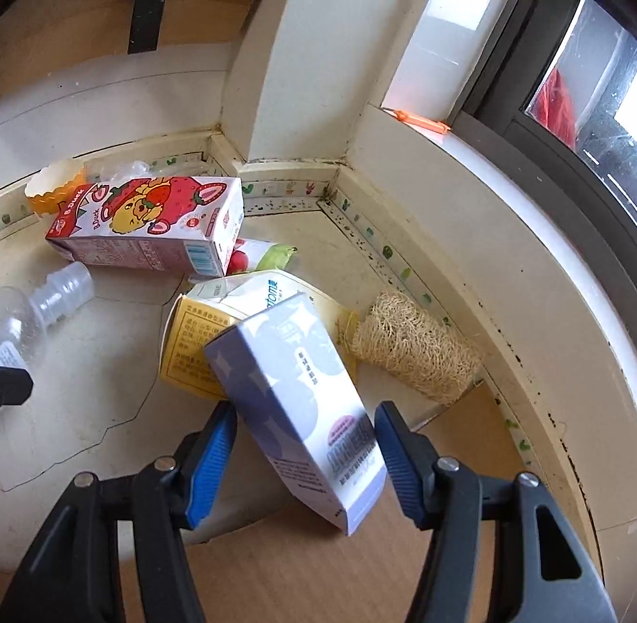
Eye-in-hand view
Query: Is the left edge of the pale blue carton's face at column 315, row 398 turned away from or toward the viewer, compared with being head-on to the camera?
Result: toward
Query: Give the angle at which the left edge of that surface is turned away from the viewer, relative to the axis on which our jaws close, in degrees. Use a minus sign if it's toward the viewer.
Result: -33
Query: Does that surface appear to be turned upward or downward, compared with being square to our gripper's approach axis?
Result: up
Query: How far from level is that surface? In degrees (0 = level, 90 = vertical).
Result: 25°
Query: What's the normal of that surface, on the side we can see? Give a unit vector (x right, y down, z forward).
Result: x=0.59, y=-0.26, z=-0.77
